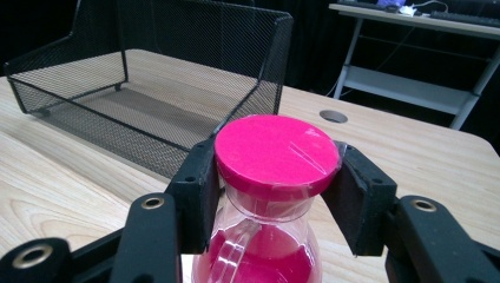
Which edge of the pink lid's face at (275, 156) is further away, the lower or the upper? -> The upper edge.
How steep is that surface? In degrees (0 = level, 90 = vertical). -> 4°.
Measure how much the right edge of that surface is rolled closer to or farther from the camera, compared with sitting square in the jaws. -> Farther from the camera by 2°.
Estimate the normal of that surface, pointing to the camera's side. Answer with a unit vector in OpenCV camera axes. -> x=0.05, y=-0.81, z=-0.59
